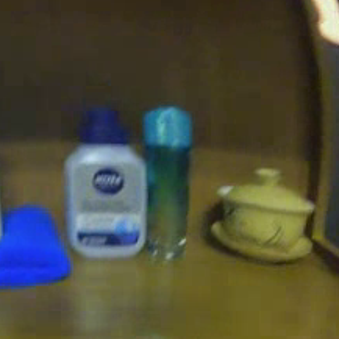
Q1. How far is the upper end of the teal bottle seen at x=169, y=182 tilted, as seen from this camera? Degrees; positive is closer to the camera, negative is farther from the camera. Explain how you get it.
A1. Ends: upper x=167, y=106; lower x=166, y=260
Axis, lower to upper (right, down, forward): (0.05, -0.98, -0.19)
Result: 13

